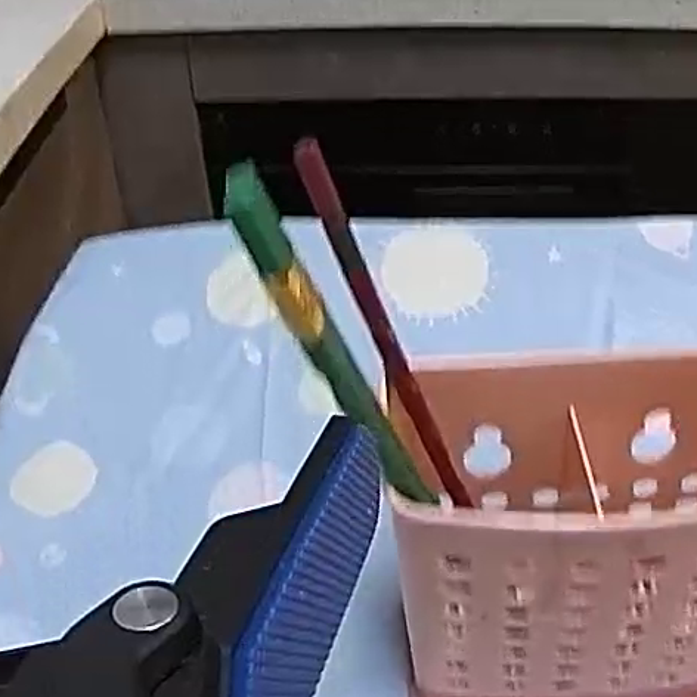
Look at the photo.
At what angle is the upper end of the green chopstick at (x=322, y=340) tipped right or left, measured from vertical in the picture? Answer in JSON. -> {"direction": "left", "degrees": 31}
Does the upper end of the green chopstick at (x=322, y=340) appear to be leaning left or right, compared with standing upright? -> Left.
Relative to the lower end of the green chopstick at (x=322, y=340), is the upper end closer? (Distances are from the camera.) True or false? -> True.
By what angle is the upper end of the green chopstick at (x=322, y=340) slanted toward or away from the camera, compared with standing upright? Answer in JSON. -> {"direction": "away", "degrees": 2}
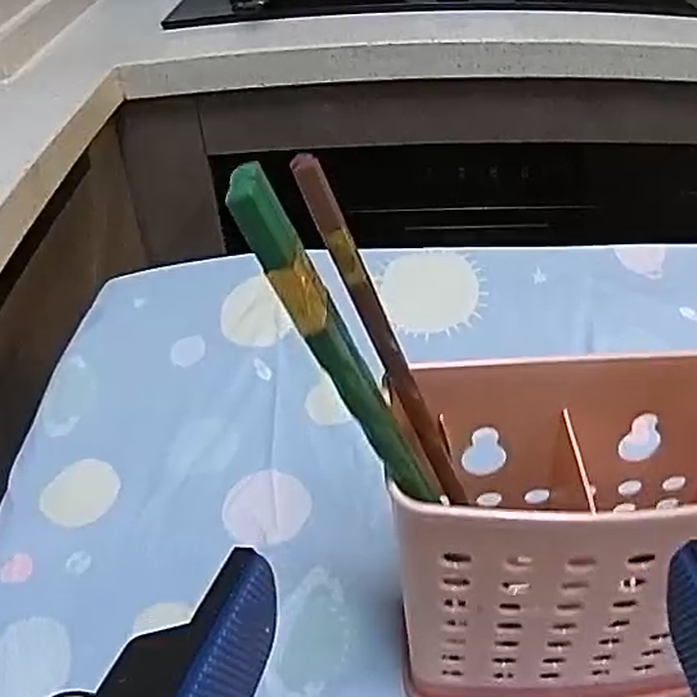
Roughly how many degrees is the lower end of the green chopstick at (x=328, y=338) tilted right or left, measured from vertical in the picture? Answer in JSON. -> {"direction": "right", "degrees": 30}
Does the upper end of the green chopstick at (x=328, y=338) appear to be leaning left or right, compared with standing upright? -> Left.
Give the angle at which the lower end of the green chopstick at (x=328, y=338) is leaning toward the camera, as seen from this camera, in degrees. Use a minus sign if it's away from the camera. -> -39
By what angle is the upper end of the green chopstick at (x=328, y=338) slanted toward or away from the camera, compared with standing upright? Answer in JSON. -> {"direction": "away", "degrees": 1}
